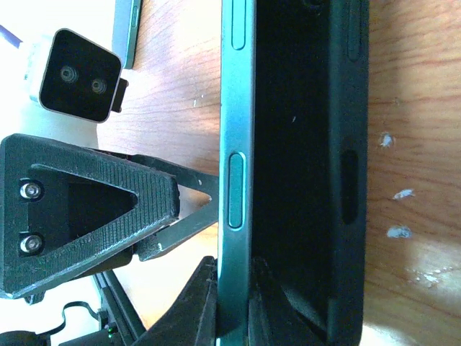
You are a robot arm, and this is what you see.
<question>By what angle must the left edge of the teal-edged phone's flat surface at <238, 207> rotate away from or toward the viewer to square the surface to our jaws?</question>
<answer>turn it 9° toward the viewer</answer>
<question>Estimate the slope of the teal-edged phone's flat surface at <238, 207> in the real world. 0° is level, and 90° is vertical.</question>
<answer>45°</answer>
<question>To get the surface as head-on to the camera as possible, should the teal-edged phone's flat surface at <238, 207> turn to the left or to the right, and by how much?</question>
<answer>turn it 9° to the right</answer>
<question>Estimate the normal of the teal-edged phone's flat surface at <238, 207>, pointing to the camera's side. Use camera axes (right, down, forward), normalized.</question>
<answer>[-0.18, 0.02, -0.98]</answer>
